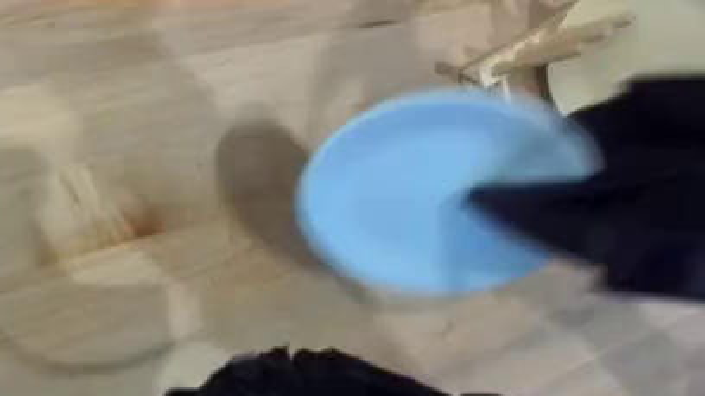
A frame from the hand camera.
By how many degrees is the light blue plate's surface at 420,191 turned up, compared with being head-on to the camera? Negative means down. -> -33
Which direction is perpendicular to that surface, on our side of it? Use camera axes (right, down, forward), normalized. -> x=-0.01, y=0.54, z=-0.84
